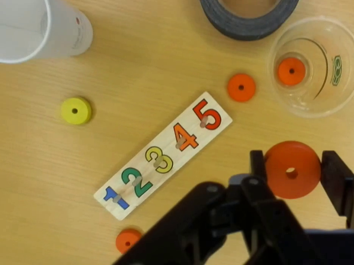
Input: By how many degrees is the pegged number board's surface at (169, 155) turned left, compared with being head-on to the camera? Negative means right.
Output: 13
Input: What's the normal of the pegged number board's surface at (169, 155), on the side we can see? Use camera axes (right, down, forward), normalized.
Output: (-0.19, 0.18, -0.96)
